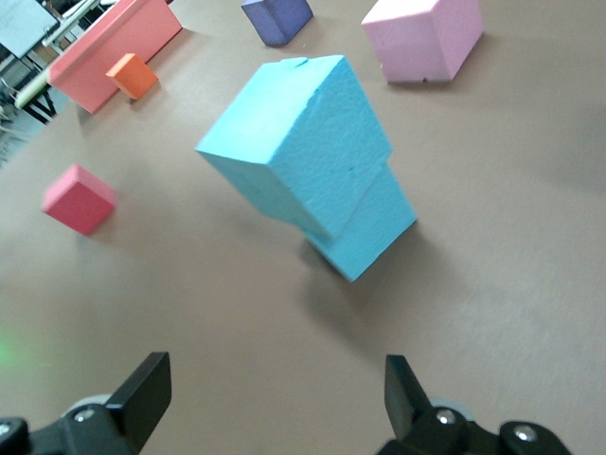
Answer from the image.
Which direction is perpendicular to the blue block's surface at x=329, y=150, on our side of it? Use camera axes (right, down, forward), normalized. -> [0.61, 0.34, -0.72]
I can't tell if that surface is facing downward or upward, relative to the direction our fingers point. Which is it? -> down
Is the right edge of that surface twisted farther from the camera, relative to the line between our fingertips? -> yes
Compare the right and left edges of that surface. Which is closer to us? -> left
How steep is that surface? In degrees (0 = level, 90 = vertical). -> 89°
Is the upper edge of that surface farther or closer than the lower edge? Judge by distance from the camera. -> closer
